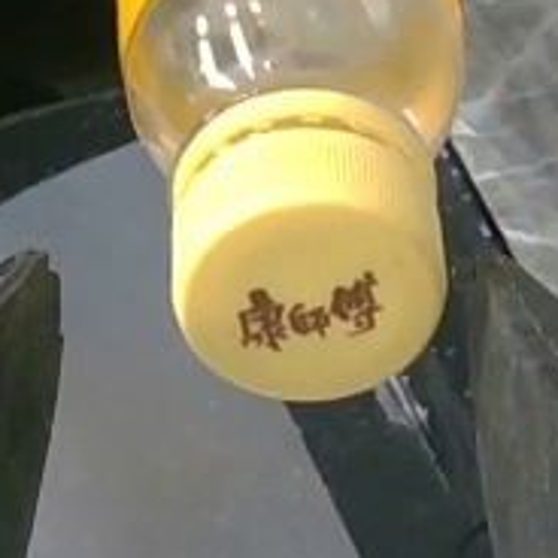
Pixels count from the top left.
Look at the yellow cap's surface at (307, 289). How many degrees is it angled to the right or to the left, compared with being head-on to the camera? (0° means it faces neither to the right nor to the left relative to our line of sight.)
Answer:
1 degree left
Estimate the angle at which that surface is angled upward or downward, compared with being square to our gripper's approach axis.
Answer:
26 degrees up
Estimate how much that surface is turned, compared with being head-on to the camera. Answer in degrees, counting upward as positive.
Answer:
-32
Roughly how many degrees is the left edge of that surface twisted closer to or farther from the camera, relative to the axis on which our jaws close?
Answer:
0 degrees
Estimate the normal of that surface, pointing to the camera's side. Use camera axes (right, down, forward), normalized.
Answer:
[-0.03, 0.53, -0.85]
